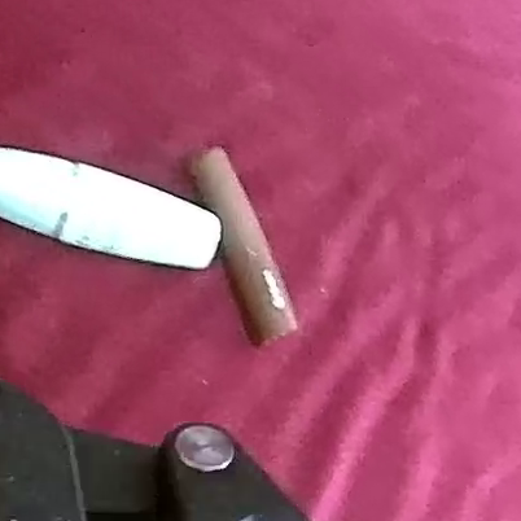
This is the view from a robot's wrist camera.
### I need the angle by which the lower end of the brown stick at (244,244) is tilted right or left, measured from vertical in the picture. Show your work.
Ends: lower (277,339); upper (207,150)
Result: Right by 20 degrees.

